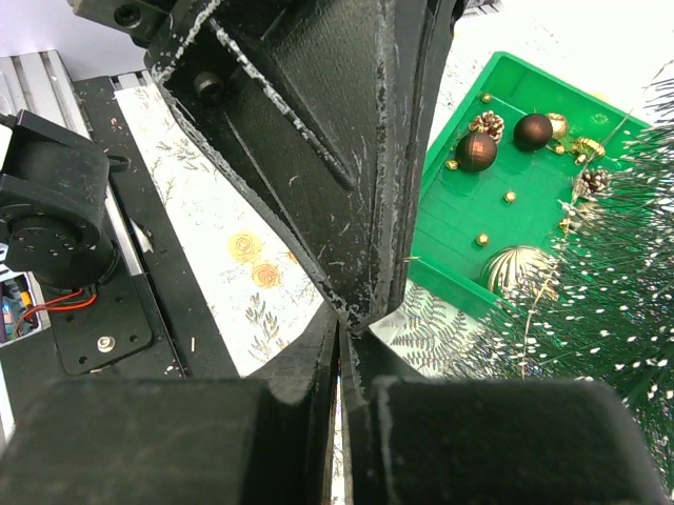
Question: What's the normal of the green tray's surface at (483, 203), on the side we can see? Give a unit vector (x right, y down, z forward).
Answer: x=0.15, y=-0.48, z=-0.86

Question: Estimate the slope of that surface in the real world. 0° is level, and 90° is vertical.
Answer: 1°

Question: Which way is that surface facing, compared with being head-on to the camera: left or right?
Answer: Right

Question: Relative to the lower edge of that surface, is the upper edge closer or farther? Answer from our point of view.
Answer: Farther

